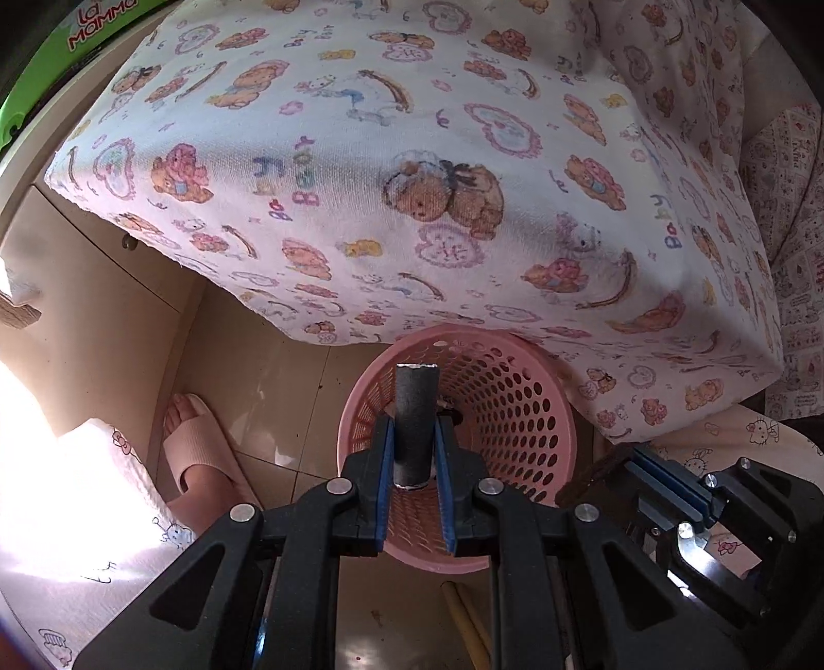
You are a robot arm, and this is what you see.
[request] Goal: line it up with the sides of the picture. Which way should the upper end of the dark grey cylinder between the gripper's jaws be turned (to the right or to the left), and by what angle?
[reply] Turn it left by 4°
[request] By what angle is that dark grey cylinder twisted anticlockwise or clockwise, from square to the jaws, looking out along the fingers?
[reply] Clockwise by 4°
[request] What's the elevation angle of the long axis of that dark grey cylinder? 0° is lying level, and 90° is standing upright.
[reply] 14°
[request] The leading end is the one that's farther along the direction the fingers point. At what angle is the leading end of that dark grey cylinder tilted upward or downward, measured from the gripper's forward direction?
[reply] Up by 74°
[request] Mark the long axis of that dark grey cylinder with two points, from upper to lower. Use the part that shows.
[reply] [418, 363] and [409, 489]
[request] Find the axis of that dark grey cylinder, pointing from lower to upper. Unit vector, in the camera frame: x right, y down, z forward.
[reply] x=0.07, y=-1.00, z=0.04
